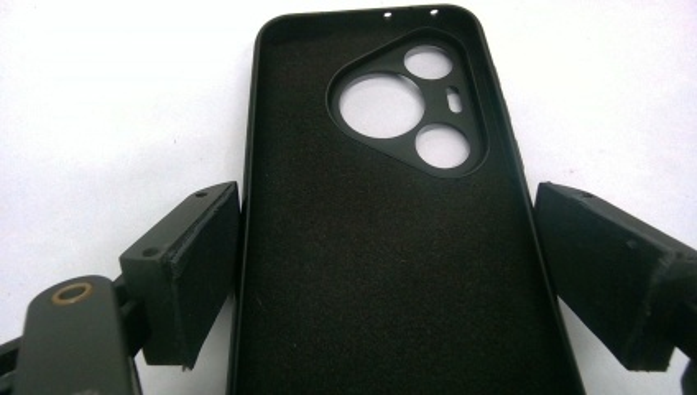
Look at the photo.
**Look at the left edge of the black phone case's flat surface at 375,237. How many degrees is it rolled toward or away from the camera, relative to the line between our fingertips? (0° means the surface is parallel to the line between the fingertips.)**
1 deg away.

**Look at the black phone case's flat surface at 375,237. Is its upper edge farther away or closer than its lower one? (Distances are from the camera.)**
Farther away.

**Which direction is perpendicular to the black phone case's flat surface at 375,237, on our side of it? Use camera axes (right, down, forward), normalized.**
x=-0.02, y=-0.43, z=-0.90

